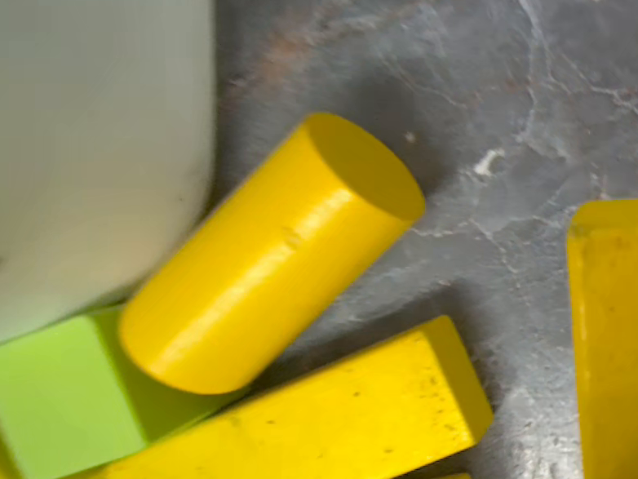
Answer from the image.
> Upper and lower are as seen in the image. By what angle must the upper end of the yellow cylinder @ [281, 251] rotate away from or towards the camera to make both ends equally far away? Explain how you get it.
Ends: upper [382, 144]; lower [159, 381]
Axis, lower to upper (right, down, forward): (0.57, -0.67, -0.47)
Result: Turn it 32 degrees away from the camera
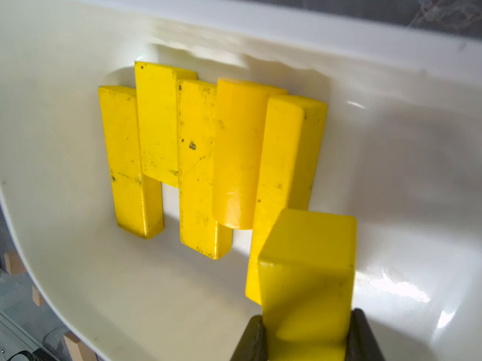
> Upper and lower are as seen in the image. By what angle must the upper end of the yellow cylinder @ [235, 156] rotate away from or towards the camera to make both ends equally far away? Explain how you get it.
Ends: upper [242, 80]; lower [228, 228]
Axis, lower to upper (right, down, forward): (0.11, -0.91, -0.41)
Result: Turn it 21 degrees away from the camera
